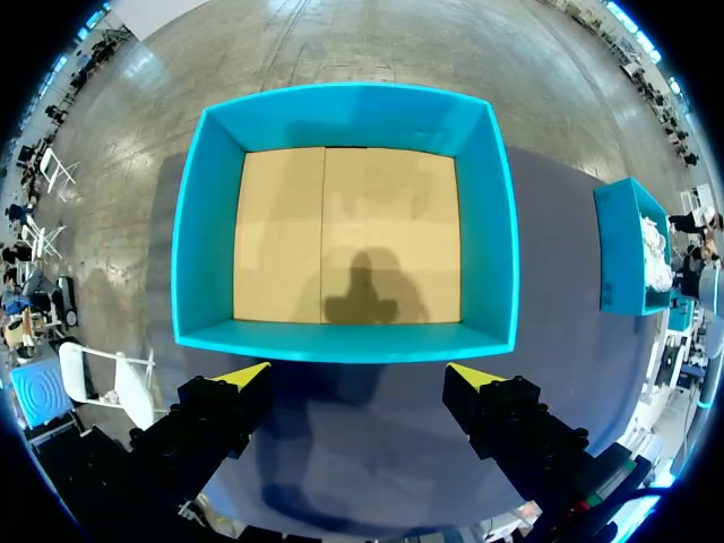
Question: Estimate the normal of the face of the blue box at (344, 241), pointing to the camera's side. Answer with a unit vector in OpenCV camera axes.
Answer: [0.02, -0.02, -1.00]

